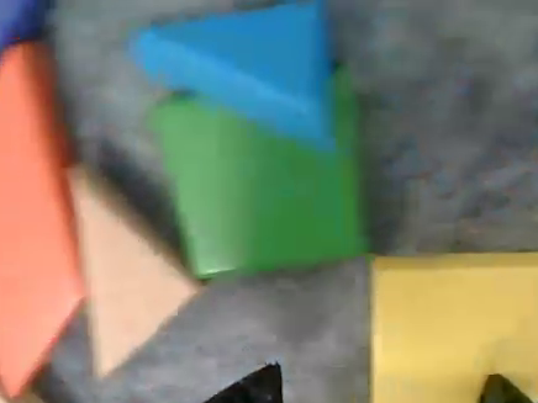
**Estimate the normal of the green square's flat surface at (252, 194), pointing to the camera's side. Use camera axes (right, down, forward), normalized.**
x=-0.13, y=0.28, z=-0.95

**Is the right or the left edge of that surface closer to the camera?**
right

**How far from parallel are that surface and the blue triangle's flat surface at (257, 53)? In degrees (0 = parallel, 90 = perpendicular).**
29°

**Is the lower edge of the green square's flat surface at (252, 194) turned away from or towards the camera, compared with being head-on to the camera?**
away

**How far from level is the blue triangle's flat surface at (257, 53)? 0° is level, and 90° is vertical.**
30°

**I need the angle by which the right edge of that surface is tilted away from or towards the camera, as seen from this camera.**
towards by 5°

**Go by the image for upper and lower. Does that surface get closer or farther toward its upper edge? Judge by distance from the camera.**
farther

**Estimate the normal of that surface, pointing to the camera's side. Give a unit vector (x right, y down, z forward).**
x=-0.07, y=-0.22, z=-0.97

